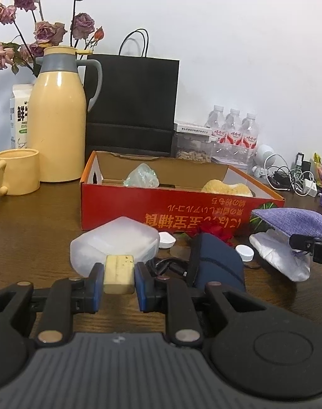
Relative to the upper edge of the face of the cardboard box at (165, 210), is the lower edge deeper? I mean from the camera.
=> yes
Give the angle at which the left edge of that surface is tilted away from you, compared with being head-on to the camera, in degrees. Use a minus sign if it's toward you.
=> -13
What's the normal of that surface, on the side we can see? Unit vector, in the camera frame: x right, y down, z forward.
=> (0.18, 0.45, -0.88)
